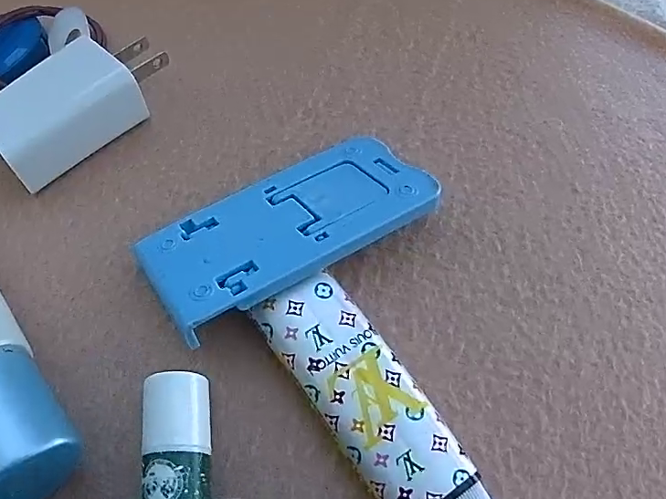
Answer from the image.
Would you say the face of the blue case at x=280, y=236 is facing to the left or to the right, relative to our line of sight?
To the left.

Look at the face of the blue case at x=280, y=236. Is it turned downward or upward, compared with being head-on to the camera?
Upward.

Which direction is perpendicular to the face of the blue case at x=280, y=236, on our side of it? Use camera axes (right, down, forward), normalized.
(-0.08, -0.69, -0.72)

